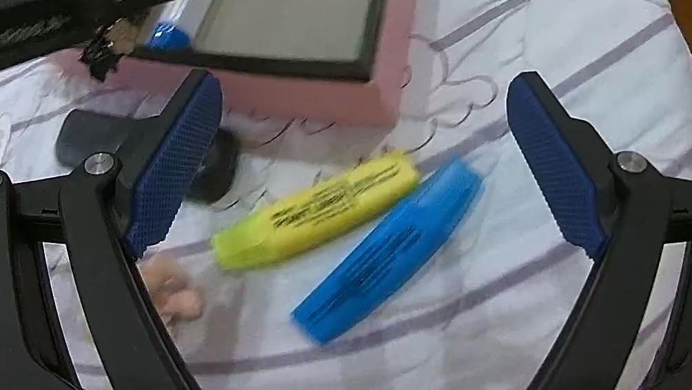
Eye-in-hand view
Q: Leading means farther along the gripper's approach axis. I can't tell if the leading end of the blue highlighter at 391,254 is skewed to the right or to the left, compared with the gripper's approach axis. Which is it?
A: right
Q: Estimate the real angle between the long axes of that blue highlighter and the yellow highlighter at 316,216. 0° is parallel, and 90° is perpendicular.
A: 18 degrees
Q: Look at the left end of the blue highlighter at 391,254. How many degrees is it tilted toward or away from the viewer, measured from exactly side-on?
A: 5 degrees away
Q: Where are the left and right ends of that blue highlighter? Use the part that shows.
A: 305,331 and 470,167
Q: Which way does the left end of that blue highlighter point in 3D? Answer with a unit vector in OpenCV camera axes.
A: (-0.69, 0.72, 0.05)
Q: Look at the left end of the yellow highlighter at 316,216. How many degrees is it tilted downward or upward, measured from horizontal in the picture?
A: 25 degrees down
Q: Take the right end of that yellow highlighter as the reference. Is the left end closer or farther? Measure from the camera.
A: farther
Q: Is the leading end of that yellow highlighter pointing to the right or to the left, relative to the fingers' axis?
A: right
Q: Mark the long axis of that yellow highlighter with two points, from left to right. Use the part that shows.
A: 216,258 and 413,165
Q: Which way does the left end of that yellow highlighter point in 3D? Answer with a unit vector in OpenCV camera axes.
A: (-0.87, 0.48, 0.10)
